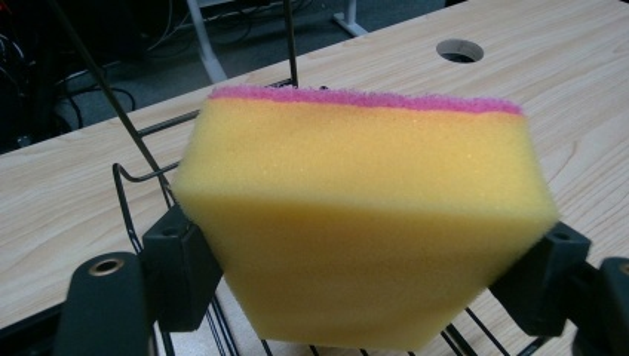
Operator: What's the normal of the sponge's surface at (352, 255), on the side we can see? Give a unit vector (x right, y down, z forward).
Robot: (-0.10, 0.76, -0.64)
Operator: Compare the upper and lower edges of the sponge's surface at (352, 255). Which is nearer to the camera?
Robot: upper
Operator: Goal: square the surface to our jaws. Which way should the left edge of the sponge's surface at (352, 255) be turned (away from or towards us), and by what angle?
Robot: turn it towards us by 6 degrees
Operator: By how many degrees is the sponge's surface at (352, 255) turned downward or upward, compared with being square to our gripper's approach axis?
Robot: down by 33 degrees
